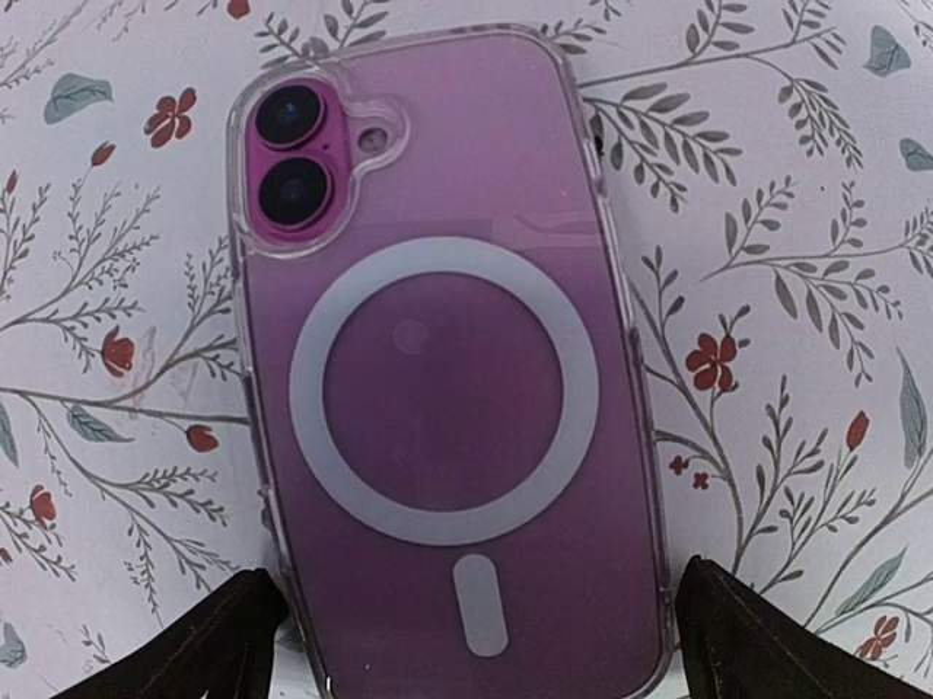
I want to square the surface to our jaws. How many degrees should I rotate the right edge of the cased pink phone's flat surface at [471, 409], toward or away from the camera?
turn it toward the camera by 1°

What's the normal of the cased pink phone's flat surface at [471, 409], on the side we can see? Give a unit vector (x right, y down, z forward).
[0.00, -0.06, -1.00]

